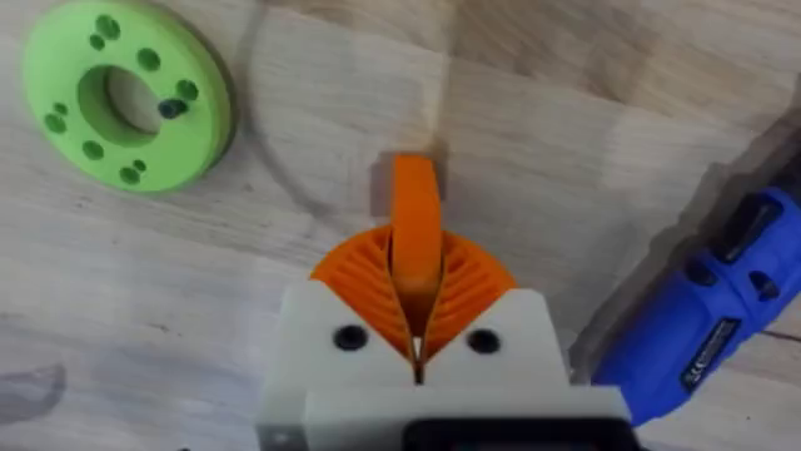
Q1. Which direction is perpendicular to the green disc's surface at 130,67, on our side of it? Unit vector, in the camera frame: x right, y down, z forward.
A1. x=-0.06, y=0.49, z=-0.87

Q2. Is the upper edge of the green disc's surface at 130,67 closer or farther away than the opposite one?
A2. Closer.

